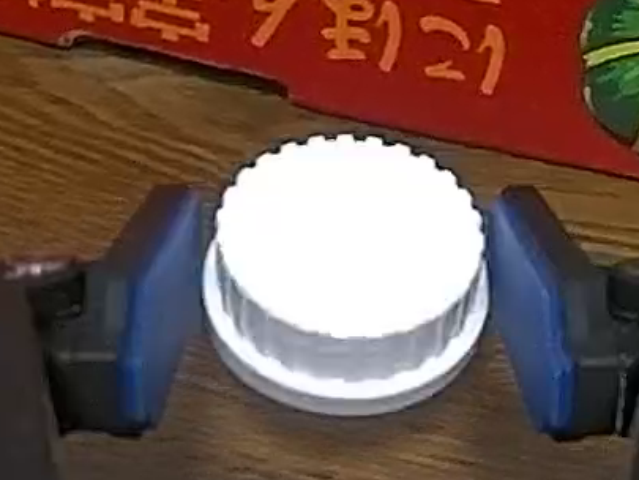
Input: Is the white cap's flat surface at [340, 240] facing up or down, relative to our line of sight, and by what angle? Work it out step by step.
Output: Normal (right, down, forward): x=0.02, y=-0.65, z=-0.76
Result: Up by 41°.
